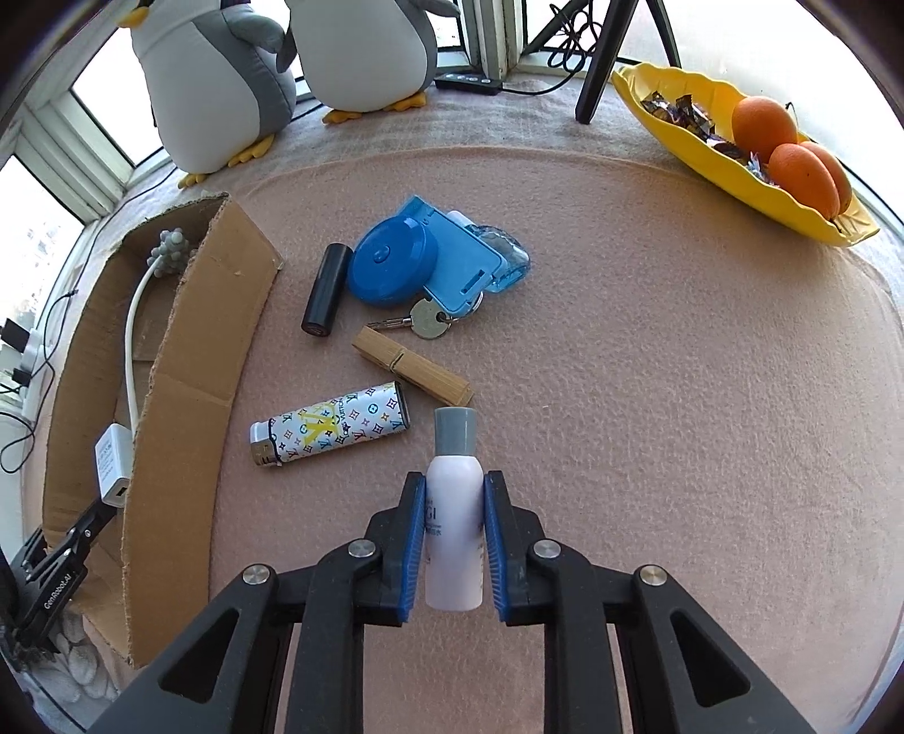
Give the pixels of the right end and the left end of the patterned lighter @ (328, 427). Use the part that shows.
(405, 402) and (251, 451)
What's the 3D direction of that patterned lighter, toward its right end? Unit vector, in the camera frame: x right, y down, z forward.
[0.95, -0.30, -0.02]
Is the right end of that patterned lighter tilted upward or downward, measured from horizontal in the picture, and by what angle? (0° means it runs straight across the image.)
18° upward
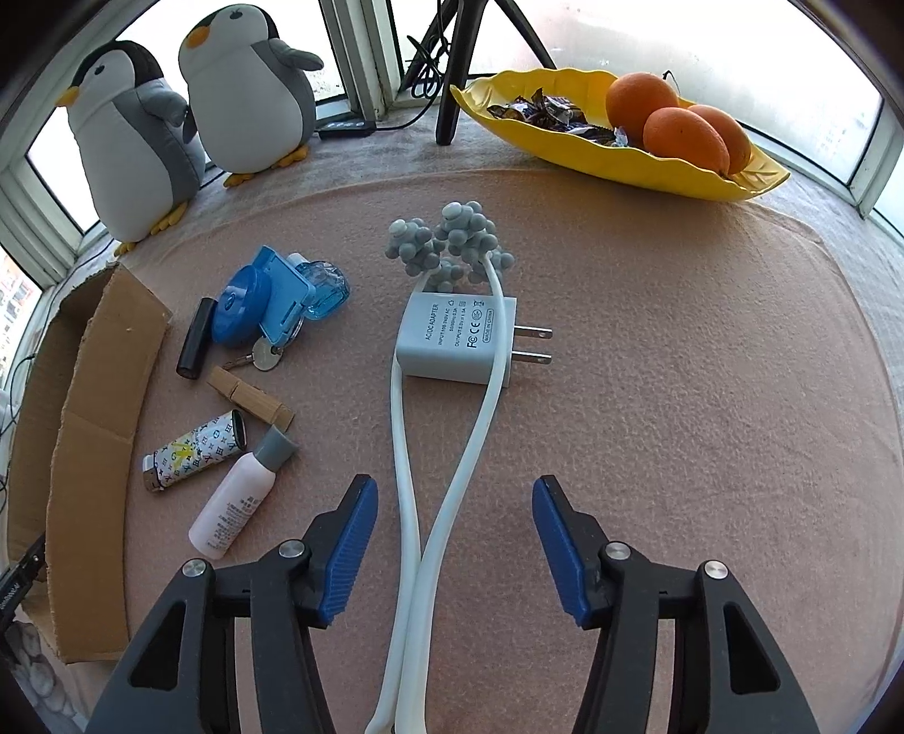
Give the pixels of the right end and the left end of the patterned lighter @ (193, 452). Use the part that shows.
(245, 422) and (143, 482)
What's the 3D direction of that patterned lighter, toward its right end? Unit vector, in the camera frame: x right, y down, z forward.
[0.90, -0.41, 0.12]
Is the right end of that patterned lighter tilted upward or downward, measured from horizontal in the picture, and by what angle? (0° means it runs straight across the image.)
30° upward
